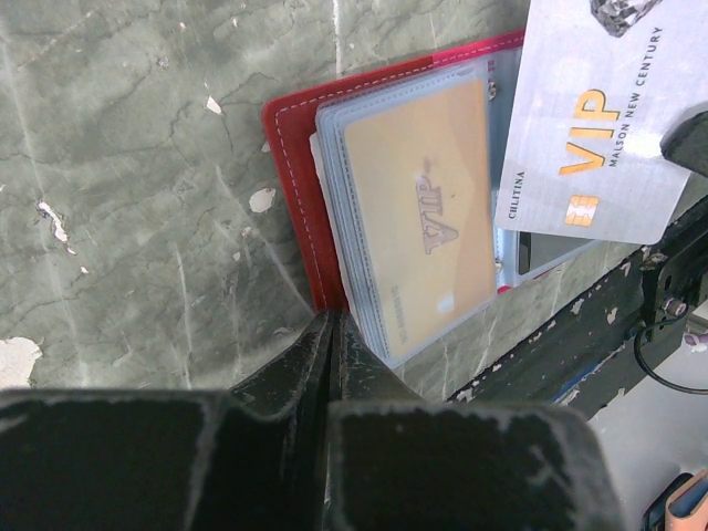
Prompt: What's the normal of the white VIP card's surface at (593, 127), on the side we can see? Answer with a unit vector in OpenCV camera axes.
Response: [-0.29, 0.54, -0.79]

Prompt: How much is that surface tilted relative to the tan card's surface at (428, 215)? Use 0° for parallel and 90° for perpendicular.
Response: 51°.

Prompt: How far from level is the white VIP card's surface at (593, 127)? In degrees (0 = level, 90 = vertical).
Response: 46°.

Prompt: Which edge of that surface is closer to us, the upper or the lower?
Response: Upper.

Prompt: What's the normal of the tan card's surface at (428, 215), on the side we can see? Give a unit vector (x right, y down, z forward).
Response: [0.54, 0.32, -0.78]

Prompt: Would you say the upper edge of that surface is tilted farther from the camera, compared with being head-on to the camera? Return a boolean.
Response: False

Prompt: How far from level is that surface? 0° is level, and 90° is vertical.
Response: 4°.

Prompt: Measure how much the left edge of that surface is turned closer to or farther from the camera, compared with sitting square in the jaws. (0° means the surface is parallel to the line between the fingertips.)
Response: 33° closer.

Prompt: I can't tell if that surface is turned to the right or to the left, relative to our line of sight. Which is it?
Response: Right.

